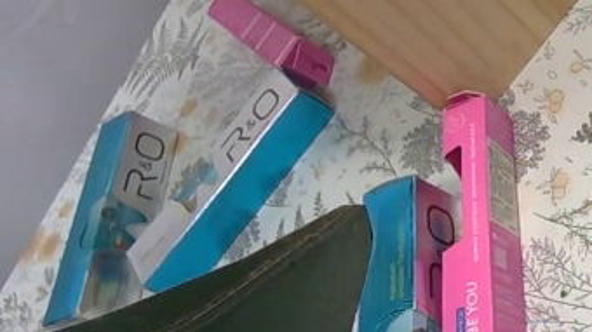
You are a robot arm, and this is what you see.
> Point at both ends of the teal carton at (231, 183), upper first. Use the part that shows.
(307, 88) and (147, 288)
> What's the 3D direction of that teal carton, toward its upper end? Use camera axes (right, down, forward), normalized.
(0.59, -0.78, -0.21)
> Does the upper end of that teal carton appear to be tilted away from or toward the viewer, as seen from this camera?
toward the viewer
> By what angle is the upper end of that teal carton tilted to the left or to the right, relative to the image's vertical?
to the right by 39°
